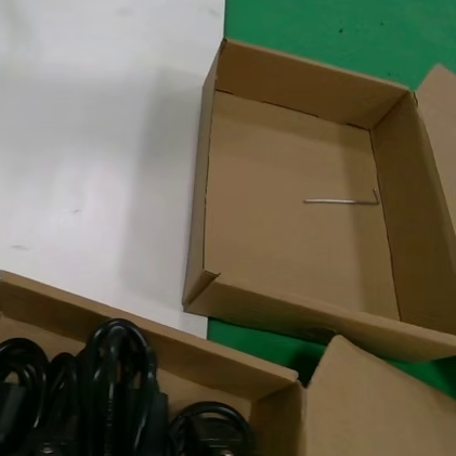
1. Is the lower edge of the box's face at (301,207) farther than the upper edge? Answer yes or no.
No.
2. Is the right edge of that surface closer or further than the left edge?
Further.
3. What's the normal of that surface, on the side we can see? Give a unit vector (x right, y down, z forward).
x=0.38, y=-0.50, z=-0.78
